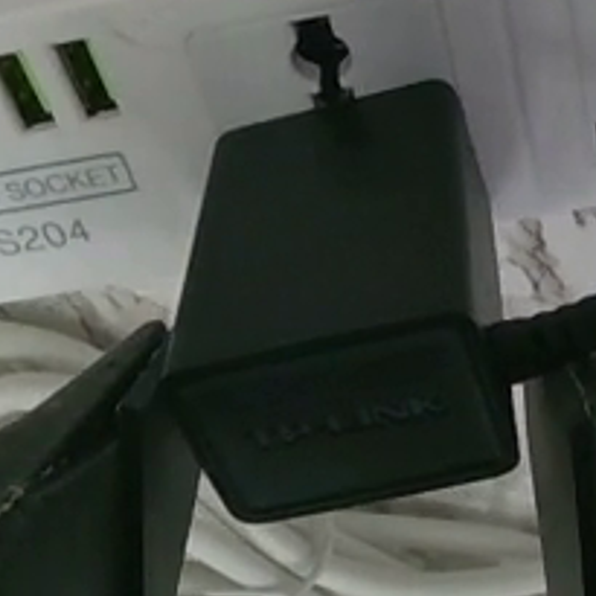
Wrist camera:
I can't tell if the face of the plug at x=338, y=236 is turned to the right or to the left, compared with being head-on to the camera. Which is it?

Left

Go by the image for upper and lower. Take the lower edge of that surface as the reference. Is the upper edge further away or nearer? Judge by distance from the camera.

Further away

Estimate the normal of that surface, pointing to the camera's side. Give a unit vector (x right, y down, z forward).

x=-0.30, y=-0.73, z=-0.61

